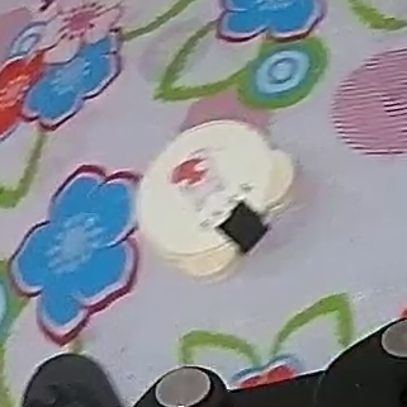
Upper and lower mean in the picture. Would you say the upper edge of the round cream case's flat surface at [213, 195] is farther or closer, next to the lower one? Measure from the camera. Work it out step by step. Normal (right, down, forward): x=-0.46, y=-0.56, z=-0.69
Result: farther
